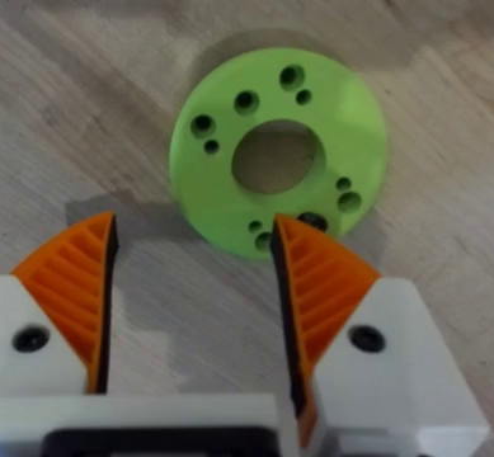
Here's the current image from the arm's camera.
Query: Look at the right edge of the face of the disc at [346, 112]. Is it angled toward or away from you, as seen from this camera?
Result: away
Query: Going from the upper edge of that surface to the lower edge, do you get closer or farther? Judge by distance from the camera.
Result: farther
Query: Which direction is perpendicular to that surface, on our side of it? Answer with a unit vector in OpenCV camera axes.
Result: x=0.12, y=0.40, z=-0.91
